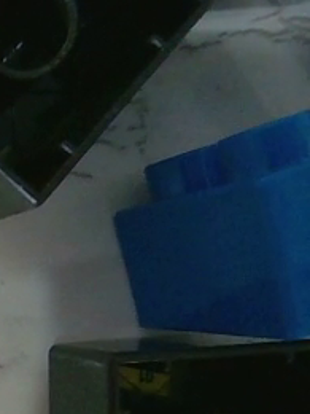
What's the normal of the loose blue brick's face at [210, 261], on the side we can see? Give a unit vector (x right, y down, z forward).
(-0.82, 0.22, -0.53)

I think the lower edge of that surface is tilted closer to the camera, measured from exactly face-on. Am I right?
no

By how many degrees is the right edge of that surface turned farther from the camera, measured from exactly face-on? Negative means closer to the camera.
-54

